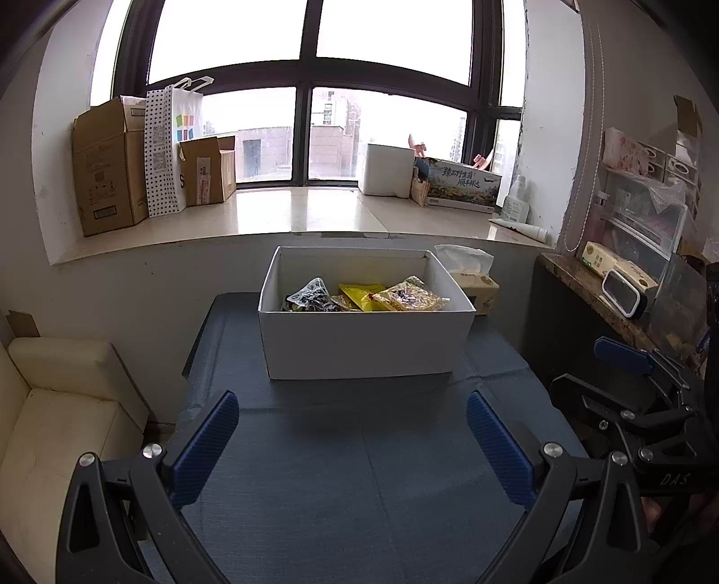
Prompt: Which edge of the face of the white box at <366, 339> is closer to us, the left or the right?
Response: Left

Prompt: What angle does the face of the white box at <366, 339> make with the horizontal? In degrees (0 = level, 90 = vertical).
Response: 90 degrees

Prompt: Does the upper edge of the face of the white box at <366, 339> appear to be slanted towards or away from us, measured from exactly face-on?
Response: Towards

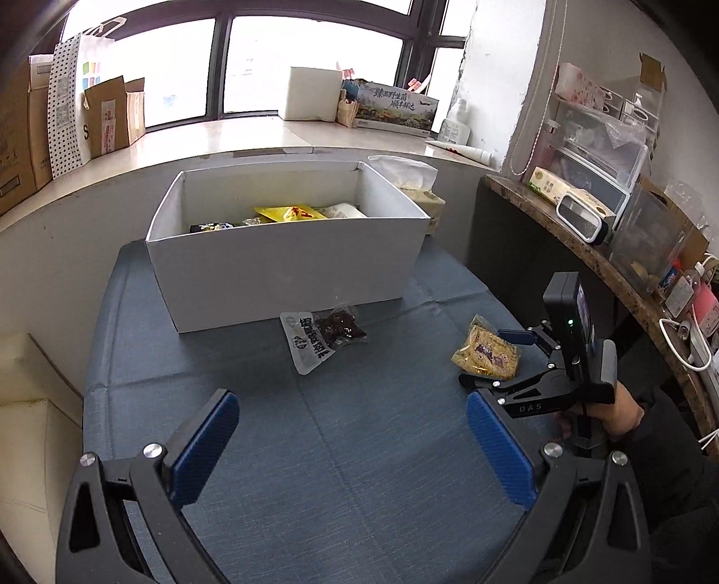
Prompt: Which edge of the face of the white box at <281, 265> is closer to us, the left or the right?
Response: Left

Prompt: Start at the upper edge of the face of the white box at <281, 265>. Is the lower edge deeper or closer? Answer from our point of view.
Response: Deeper

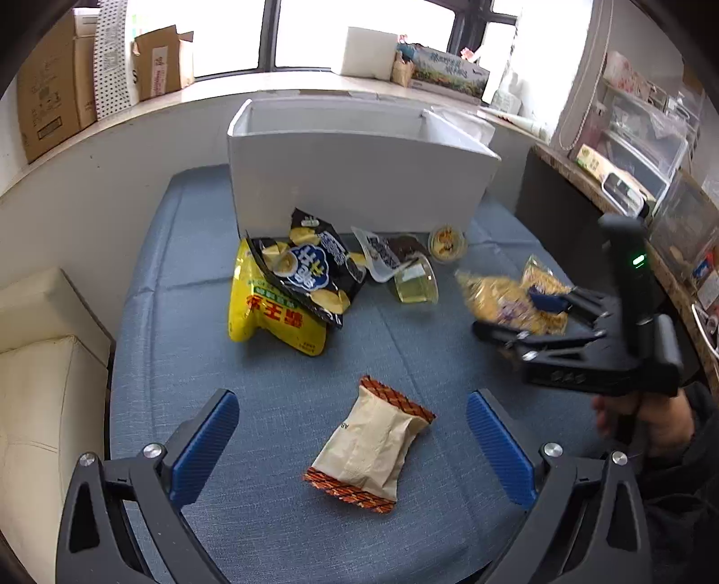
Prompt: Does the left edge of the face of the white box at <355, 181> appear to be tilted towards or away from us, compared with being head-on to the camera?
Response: Towards

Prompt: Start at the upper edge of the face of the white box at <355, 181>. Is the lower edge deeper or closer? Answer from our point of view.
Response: Deeper

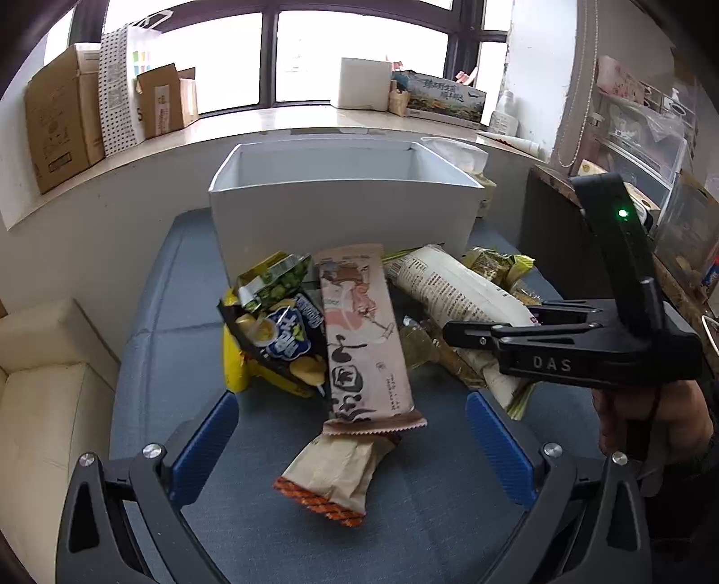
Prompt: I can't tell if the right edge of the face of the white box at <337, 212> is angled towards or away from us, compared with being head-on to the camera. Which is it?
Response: Away

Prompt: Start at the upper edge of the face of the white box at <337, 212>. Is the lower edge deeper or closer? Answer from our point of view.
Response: Deeper

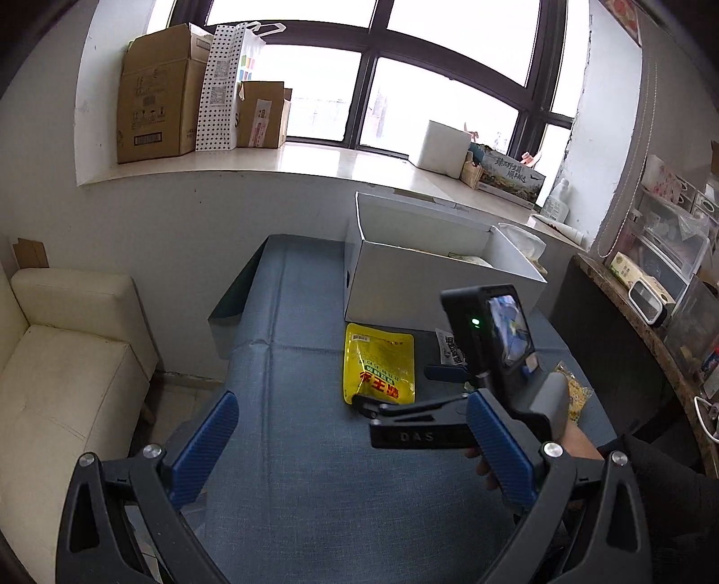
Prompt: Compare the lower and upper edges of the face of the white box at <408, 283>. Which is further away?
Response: Lower

